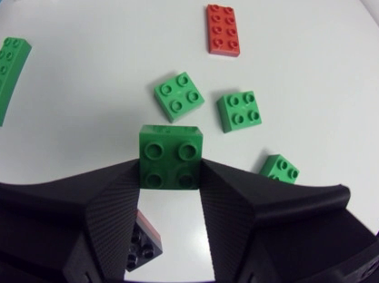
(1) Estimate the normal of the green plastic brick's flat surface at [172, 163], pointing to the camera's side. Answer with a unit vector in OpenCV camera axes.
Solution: [0.09, 0.30, -0.95]
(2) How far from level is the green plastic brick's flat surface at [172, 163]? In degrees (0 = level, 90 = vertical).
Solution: 23 deg.
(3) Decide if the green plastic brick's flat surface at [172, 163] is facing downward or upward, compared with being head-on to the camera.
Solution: Downward.
